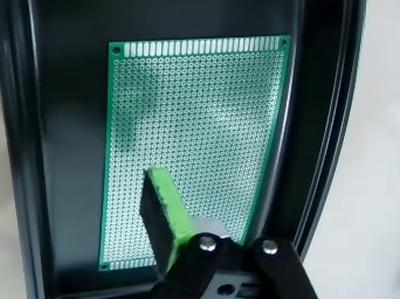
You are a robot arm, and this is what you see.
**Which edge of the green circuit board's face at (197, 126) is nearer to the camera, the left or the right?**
left

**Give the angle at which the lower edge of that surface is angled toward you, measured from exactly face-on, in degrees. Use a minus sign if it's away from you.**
-30

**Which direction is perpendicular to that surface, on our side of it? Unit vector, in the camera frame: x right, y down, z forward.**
(0.37, 0.52, -0.77)

